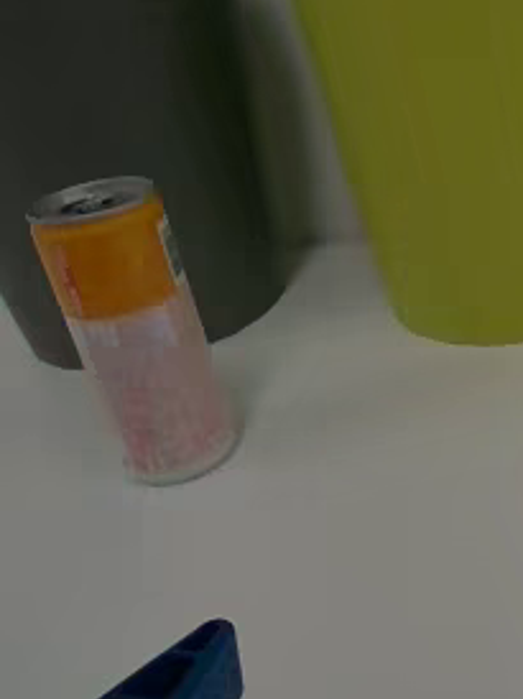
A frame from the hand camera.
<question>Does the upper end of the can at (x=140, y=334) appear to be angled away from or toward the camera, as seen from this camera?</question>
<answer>Toward.</answer>
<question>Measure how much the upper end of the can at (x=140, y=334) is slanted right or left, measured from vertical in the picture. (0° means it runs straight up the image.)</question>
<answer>23° left.</answer>
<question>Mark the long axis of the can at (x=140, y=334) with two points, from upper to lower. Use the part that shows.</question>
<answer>(x=78, y=185) and (x=199, y=476)</answer>
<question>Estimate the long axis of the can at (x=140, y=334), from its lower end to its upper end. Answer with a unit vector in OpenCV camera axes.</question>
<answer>x=-0.29, y=-0.86, z=-0.43</answer>
